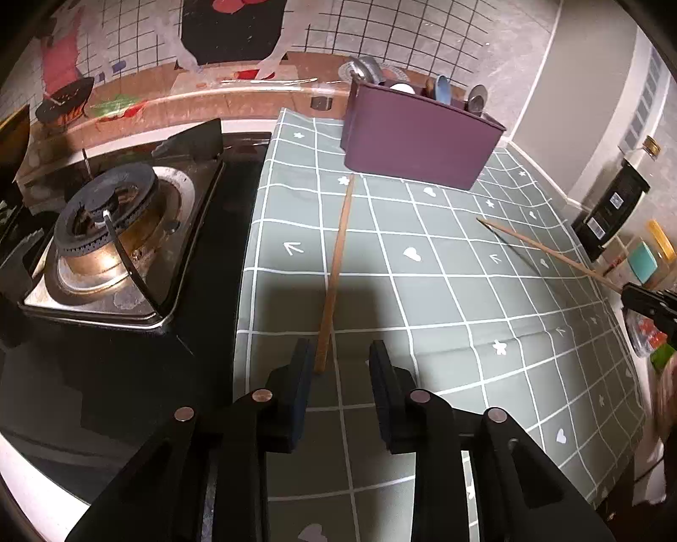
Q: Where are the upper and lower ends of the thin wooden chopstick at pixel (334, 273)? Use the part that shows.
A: (351, 174) and (318, 373)
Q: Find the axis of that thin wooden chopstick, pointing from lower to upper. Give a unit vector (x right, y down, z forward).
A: [0.12, -0.77, 0.63]
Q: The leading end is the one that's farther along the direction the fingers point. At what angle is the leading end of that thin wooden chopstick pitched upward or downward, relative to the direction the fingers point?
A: 37° upward
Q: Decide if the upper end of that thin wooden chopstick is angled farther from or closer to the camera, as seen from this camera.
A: Farther from the camera
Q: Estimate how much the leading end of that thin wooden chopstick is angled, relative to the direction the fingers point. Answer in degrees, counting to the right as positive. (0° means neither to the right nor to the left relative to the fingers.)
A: 9
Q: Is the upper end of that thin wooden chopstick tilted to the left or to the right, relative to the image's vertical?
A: To the right
